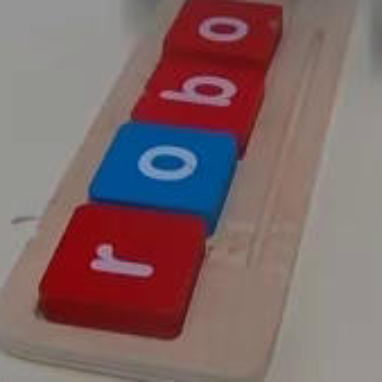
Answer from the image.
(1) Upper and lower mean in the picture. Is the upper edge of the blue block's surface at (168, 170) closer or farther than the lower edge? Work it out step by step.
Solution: Normal (right, down, forward): (-0.01, -0.78, -0.63)
Result: Farther.
